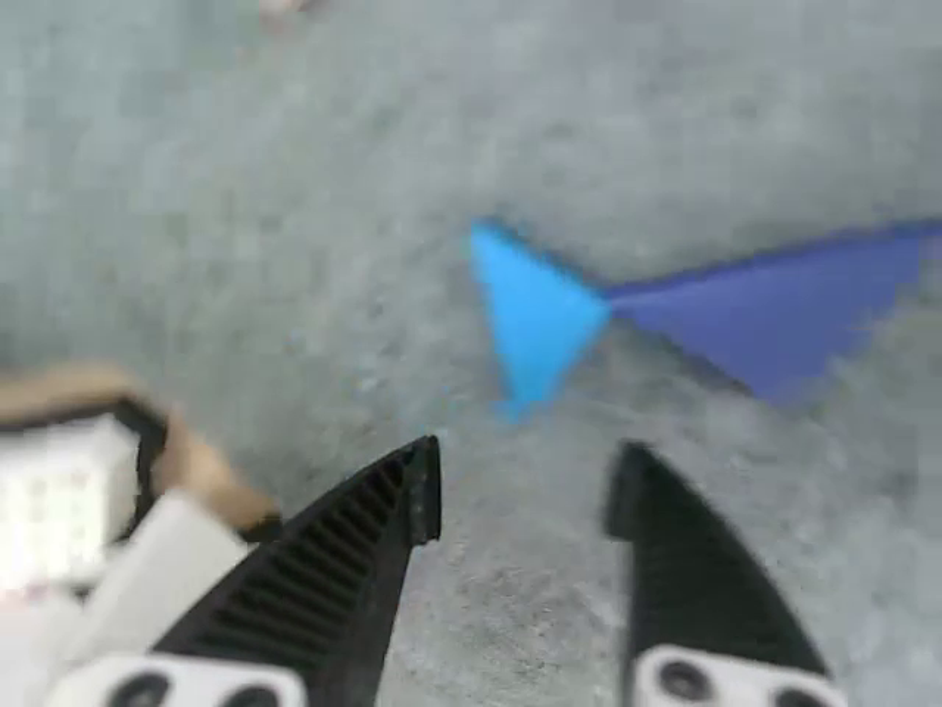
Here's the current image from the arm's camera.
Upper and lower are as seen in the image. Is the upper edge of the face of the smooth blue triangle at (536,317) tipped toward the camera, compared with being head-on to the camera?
Yep.
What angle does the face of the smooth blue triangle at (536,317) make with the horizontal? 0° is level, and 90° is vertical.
6°.
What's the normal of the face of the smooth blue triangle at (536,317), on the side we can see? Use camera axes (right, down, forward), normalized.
x=-0.12, y=0.50, z=-0.86
